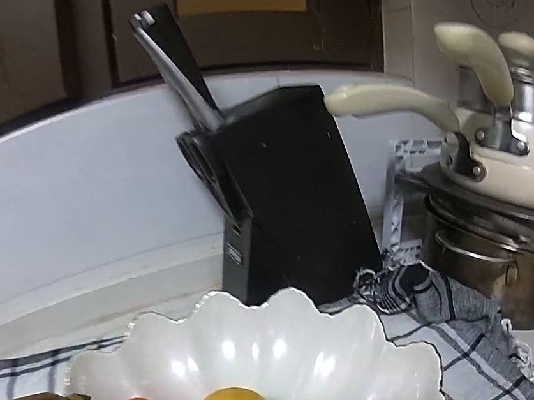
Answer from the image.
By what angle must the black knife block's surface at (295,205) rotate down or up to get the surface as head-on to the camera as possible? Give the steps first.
Normal (right, down, forward): (0.35, 0.21, -0.91)
Result: turn it up by 14°
